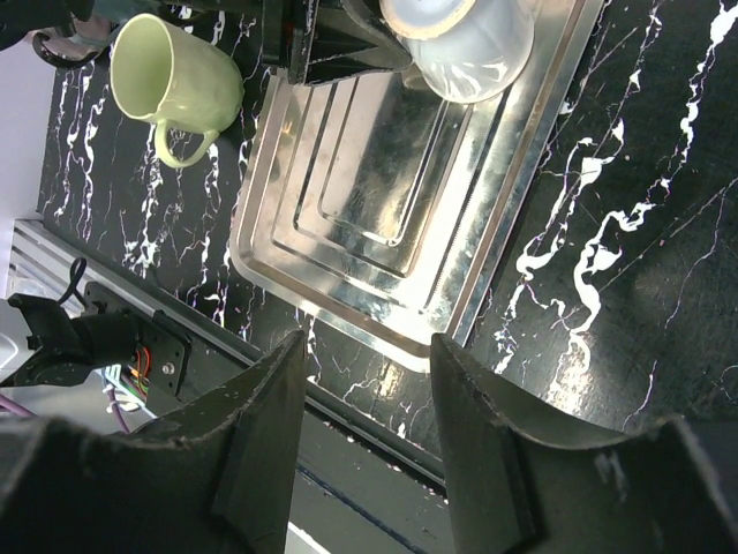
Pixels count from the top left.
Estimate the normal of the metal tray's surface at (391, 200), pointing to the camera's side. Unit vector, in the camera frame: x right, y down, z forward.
x=-0.48, y=0.06, z=-0.88

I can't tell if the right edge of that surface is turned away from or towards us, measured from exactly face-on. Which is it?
Towards us.

